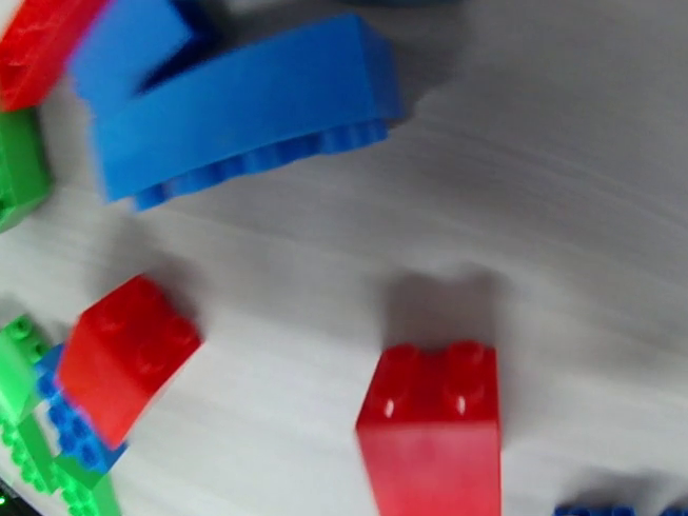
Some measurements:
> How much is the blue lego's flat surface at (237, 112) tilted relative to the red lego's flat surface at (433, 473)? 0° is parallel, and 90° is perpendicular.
3°
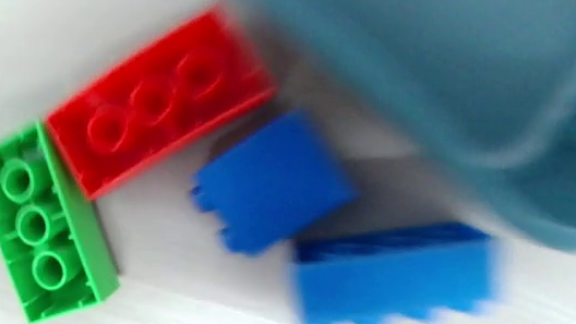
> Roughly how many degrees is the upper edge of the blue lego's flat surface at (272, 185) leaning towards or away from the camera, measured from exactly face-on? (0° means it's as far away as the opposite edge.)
5° towards the camera
